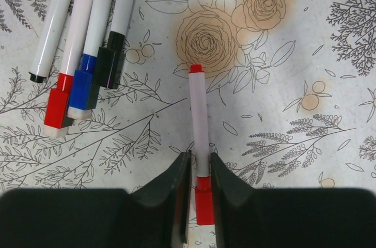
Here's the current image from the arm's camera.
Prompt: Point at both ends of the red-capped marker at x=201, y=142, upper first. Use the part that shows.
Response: x=196, y=64 and x=206, y=224

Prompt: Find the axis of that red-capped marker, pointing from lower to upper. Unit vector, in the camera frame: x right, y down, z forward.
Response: [-0.06, -0.99, -0.08]

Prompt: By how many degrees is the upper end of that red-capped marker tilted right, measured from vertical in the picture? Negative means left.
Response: -3

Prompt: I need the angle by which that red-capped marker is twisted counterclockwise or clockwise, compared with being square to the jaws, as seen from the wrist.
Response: 5° counterclockwise

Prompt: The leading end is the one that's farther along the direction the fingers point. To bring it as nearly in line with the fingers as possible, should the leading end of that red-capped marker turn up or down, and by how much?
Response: Turn it 46° down

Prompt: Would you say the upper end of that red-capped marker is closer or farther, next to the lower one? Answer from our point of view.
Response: Closer

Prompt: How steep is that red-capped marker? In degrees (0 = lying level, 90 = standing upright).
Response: 4°

